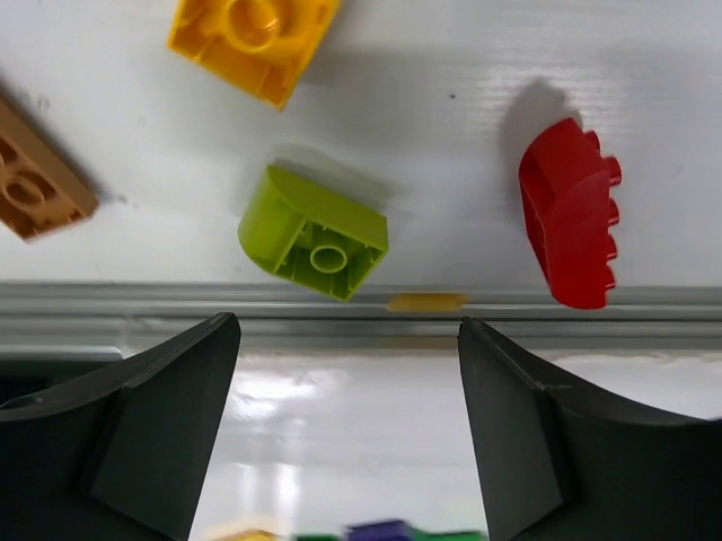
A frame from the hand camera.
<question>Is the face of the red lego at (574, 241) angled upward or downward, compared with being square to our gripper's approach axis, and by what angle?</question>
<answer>7° up</answer>
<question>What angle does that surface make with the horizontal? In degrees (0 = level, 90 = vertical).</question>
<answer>1°</answer>
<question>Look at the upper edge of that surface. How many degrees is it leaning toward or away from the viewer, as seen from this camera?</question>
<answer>43° toward</answer>
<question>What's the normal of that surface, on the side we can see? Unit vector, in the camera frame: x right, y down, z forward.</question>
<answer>(0.00, 0.69, -0.73)</answer>
